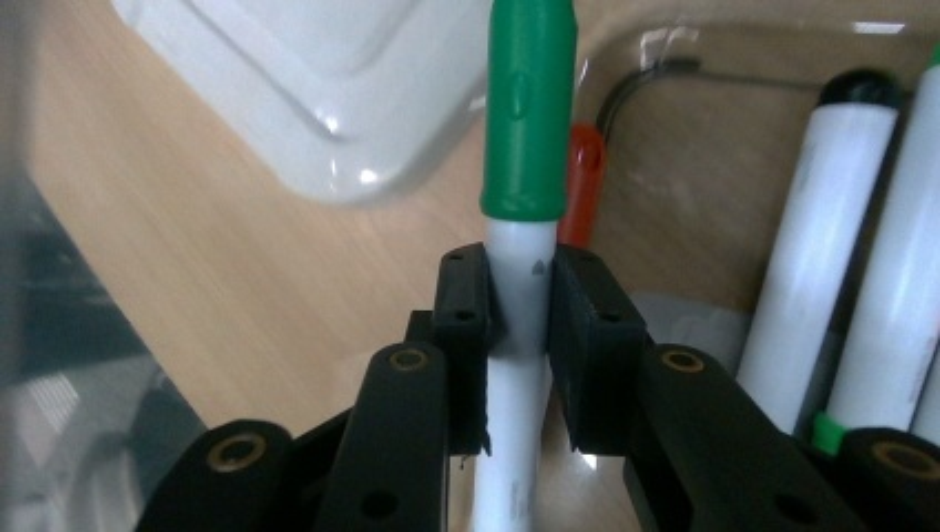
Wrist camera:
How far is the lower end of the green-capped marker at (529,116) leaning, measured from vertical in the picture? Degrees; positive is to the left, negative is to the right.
4
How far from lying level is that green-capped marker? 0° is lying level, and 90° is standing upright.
5 degrees
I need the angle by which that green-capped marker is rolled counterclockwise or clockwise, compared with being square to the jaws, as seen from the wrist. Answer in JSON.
{"direction": "CW", "degrees": 2}
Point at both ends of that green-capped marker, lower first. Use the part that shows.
(522,220) and (537,0)
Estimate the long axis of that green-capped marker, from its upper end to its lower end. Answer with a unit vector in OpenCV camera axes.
[-0.05, 0.98, 0.19]
